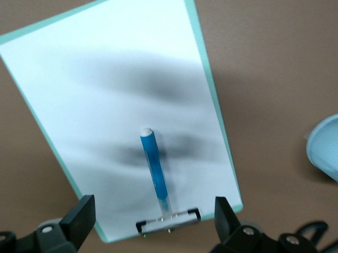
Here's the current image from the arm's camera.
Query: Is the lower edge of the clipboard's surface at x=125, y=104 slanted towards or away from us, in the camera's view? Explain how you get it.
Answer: Normal (right, down, forward): [-0.01, 0.31, -0.95]
Result: Away from us
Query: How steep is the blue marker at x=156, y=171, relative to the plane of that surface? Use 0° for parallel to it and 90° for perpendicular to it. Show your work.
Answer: Ends: upper x=145, y=128; lower x=168, y=217
Axis, lower to upper (right, down, forward): [-0.18, -0.90, -0.39]
Other normal: [-0.01, 0.31, -0.95]
Result: 5 degrees
